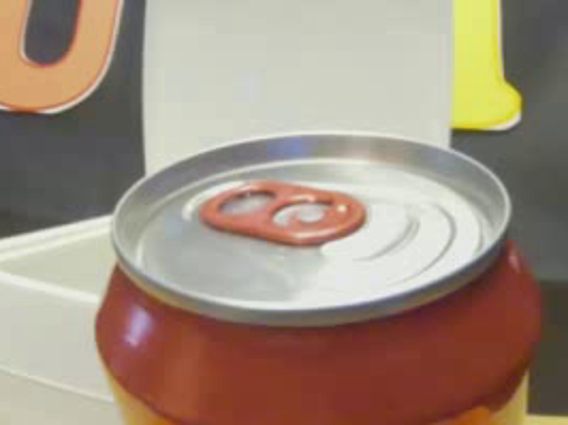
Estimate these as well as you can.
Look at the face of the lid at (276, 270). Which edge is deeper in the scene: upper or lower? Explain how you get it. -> Normal (right, down, forward): (-0.08, -0.84, -0.54)
Result: Upper.
